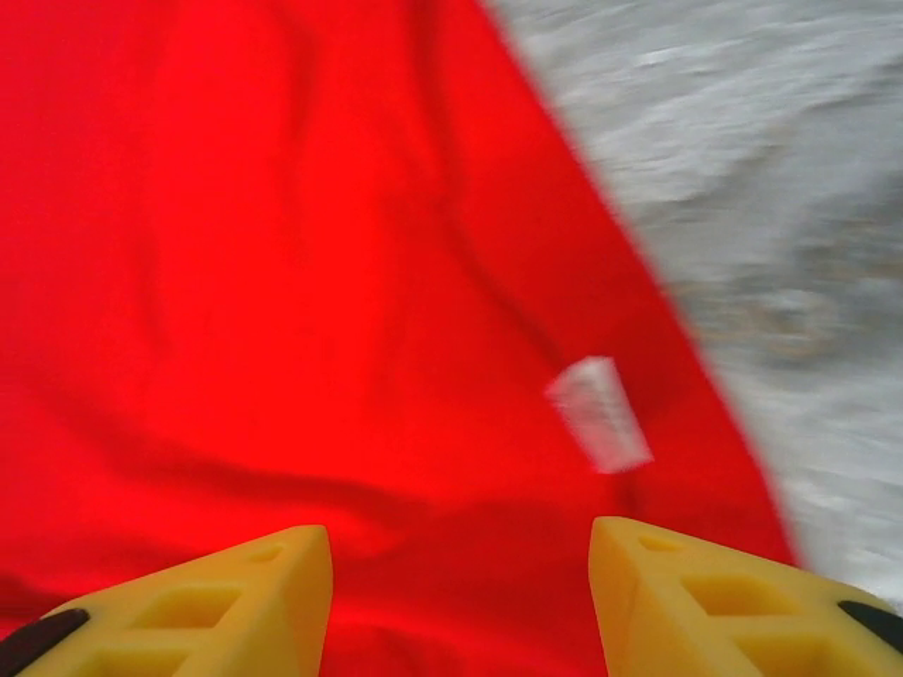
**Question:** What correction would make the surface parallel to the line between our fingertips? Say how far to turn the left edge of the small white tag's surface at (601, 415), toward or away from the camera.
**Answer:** Turn it toward the camera by 15 degrees

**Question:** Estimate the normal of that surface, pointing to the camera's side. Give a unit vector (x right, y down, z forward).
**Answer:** (-0.27, -0.17, -0.95)

